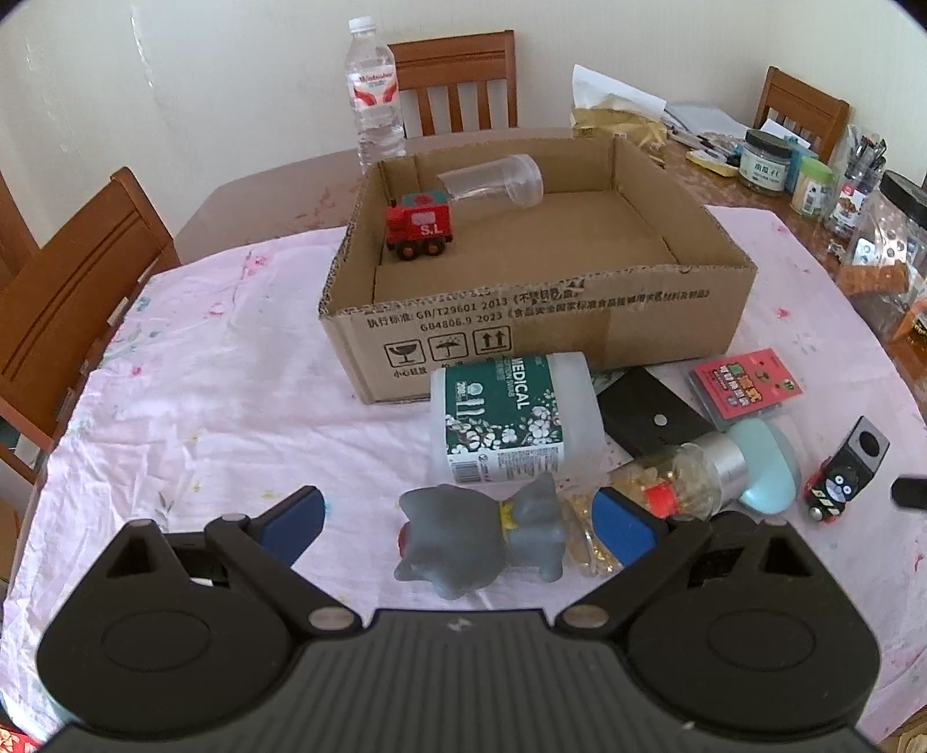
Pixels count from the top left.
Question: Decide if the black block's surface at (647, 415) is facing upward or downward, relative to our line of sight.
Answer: Up

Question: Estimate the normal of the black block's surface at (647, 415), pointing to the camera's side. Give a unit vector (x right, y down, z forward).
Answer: [-0.11, -0.66, -0.75]

